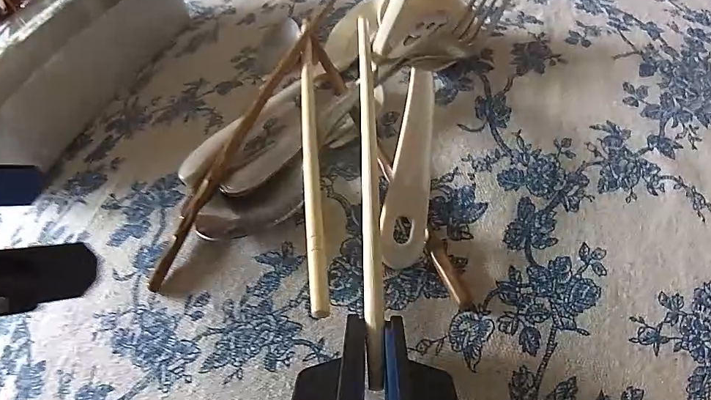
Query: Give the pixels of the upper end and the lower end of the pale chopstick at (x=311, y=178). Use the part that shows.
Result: (x=306, y=38) and (x=320, y=318)
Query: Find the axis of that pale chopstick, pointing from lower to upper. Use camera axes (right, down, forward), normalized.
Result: x=-0.10, y=-0.75, z=0.65
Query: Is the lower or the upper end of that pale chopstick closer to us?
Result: lower
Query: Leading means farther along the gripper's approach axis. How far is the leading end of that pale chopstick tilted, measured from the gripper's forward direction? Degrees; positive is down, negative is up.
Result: -37
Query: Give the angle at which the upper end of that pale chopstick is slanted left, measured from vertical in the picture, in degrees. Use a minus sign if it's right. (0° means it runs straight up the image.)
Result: 3
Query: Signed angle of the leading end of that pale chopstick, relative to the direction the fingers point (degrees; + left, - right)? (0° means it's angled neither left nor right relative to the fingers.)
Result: 9
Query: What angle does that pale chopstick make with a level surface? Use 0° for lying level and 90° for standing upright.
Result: 2 degrees
